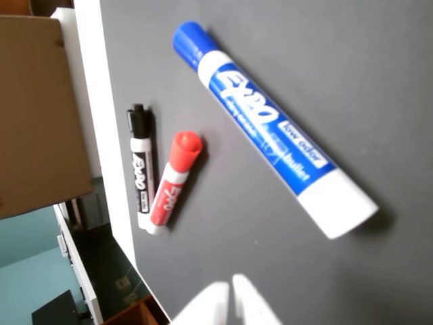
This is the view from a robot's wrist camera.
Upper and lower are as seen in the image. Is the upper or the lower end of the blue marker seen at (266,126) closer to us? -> lower
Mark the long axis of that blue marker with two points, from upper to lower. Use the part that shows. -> (179,25) and (355,227)
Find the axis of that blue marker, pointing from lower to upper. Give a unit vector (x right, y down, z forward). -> x=-0.50, y=-0.75, z=0.44
